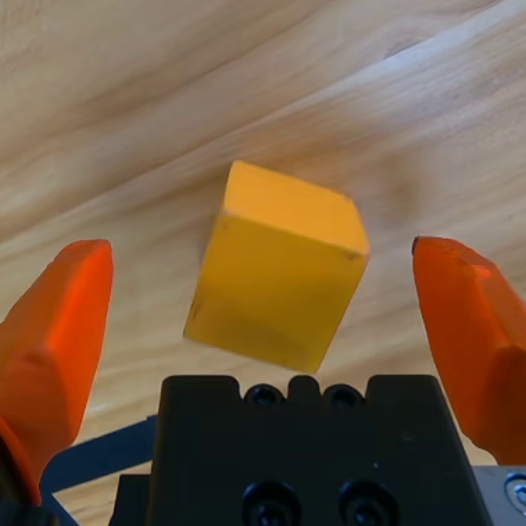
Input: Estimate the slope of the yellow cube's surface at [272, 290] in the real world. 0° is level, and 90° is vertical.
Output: 1 degree
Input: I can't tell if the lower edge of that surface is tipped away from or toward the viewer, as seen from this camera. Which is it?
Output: Away
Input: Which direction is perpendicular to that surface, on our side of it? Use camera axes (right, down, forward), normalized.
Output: (-0.06, 0.46, -0.88)
